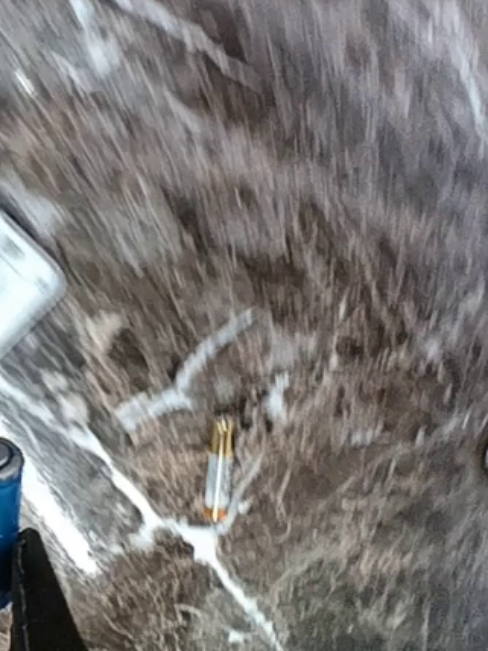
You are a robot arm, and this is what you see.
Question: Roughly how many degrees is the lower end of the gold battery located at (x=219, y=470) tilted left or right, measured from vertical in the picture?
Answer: left by 5 degrees

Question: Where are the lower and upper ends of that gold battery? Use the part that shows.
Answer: (x=214, y=522) and (x=223, y=417)

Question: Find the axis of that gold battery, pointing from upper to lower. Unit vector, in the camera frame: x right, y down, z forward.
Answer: (0.01, 1.00, -0.04)

